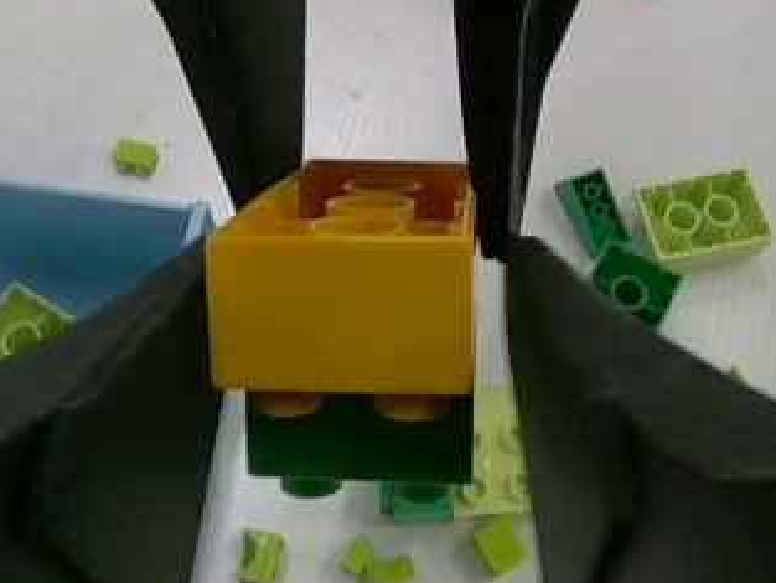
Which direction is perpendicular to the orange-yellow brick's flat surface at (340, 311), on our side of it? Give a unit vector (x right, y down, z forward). x=-0.10, y=0.32, z=-0.94
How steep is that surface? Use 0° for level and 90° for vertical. 39 degrees
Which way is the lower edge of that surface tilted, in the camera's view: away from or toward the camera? away
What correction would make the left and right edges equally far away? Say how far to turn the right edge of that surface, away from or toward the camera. turn it 9 degrees away from the camera
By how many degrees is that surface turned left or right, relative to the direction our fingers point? 6 degrees left
